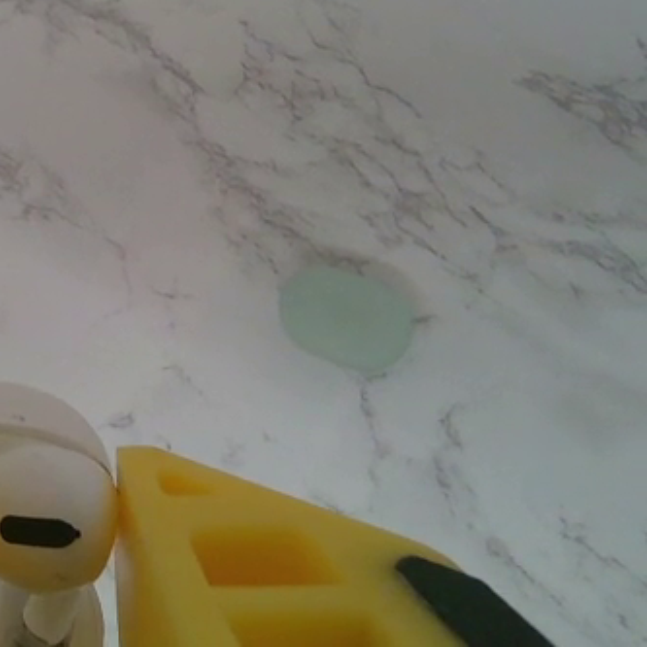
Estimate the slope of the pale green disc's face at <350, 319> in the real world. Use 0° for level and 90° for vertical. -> 0 degrees.
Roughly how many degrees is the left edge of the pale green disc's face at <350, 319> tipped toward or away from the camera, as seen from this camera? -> Away by 1 degree.
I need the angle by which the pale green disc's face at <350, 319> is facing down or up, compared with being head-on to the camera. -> Up by 16 degrees.
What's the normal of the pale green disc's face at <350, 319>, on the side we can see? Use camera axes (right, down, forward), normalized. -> (-0.04, -0.27, -0.96)
